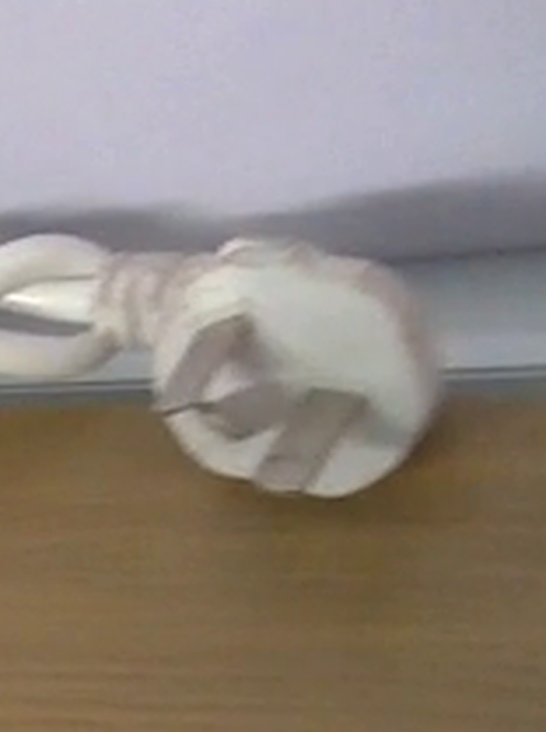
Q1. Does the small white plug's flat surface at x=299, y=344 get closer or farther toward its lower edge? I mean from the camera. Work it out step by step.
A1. Normal (right, down, forward): x=-0.33, y=0.34, z=-0.88
Result: farther

